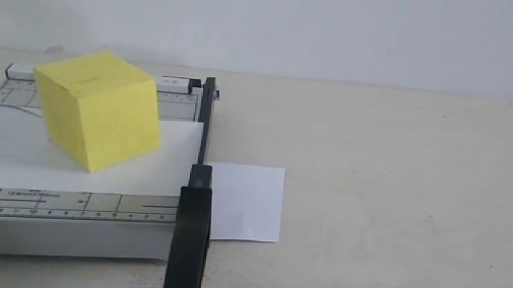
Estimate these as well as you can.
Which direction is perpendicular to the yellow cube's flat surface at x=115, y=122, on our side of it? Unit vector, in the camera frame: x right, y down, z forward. (0.69, 0.41, -0.60)
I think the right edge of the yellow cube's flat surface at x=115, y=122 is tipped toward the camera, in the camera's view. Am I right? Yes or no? No.
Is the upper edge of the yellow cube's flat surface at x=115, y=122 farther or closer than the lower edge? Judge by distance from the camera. Closer.
